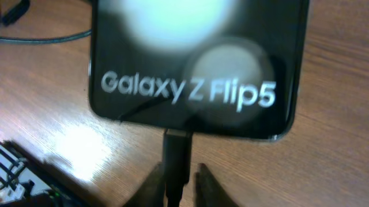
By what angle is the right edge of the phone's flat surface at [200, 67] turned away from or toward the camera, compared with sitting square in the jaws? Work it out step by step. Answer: Normal (right, down, forward): [-0.17, 0.03, -0.98]
Line between the fingertips: [1.00, 0.01, 0.00]
Result: toward by 10°
